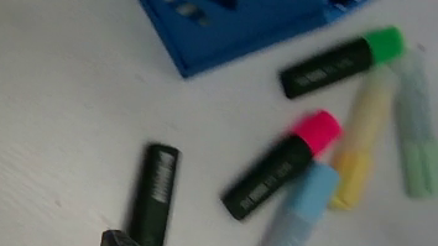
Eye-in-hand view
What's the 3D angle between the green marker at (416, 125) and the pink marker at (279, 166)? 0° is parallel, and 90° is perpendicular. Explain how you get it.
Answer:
Ends: lower (423, 198); upper (408, 52)
Axis, upper to lower (right, down, forward): (0.11, 0.99, -0.09)
Other ends: right (333, 116); left (229, 212)
Other axis, left to right: (0.64, -0.59, 0.49)
Result: 57°
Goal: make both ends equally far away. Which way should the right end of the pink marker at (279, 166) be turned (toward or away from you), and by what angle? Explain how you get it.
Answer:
Ends: right (333, 116); left (229, 212)
Axis, left to right (right, down, forward): (0.64, -0.59, 0.49)
Result: Turn it 31° toward me
